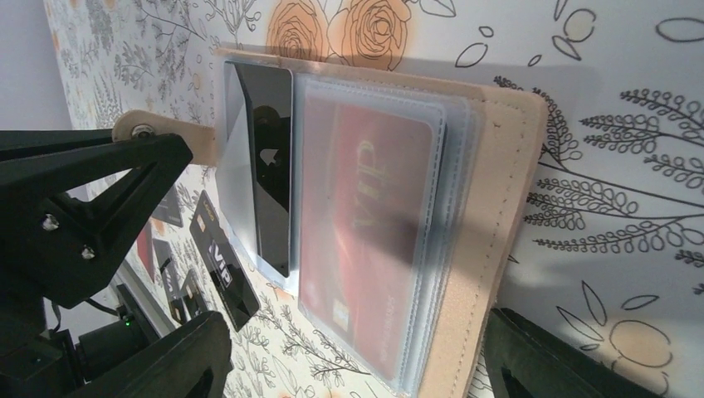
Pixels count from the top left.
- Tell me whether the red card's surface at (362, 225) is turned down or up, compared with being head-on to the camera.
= down
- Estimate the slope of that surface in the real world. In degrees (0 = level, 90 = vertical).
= 0°
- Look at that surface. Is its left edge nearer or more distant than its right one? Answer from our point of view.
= more distant
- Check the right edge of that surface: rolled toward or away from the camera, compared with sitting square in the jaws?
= toward
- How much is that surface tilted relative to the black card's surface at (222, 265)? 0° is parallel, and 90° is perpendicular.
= 0°
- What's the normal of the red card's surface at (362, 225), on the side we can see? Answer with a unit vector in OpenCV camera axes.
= (-0.72, 0.20, -0.67)
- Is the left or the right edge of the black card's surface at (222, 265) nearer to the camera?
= right
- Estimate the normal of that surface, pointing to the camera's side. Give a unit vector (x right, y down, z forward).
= (-0.71, 0.20, -0.67)
